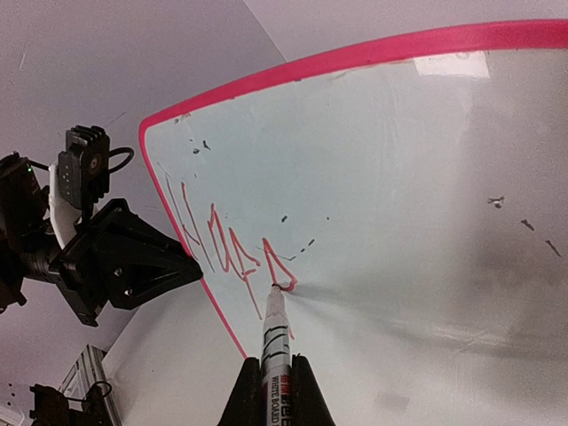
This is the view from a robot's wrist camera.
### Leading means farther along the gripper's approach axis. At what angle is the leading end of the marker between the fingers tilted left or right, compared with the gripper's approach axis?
0°

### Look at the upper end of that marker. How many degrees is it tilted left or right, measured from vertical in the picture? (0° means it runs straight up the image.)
0°

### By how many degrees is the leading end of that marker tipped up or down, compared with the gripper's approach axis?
16° down

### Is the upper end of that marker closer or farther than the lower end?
Farther

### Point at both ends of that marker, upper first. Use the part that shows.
(x=275, y=284) and (x=276, y=425)

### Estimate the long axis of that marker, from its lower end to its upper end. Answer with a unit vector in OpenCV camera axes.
[-0.03, -0.18, 0.98]

